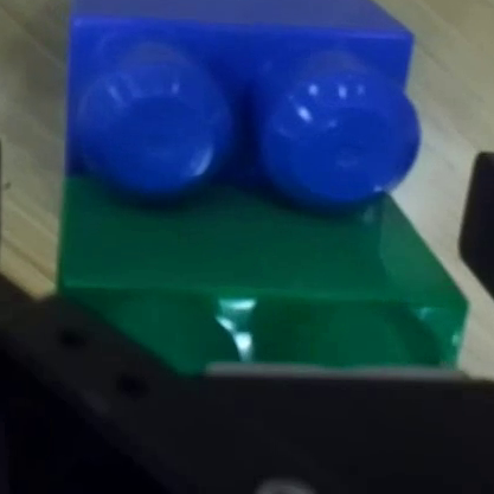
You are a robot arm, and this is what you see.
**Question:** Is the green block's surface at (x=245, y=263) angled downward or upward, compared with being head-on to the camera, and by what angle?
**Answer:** 53° up

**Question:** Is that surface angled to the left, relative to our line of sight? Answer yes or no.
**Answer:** No

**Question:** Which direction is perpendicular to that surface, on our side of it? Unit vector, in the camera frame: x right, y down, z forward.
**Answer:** x=0.16, y=-0.80, z=-0.58

